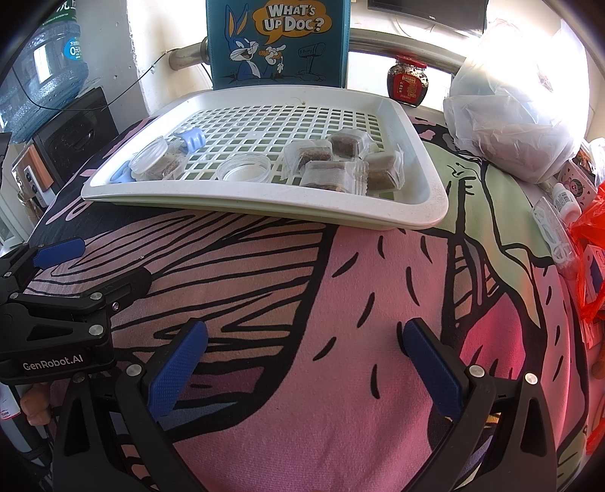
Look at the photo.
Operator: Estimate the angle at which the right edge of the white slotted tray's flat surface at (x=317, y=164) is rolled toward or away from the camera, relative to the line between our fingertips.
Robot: 0°.
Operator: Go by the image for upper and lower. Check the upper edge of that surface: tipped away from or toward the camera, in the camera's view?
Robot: Away.
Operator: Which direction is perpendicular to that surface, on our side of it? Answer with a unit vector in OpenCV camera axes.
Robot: [0.00, -0.70, -0.71]
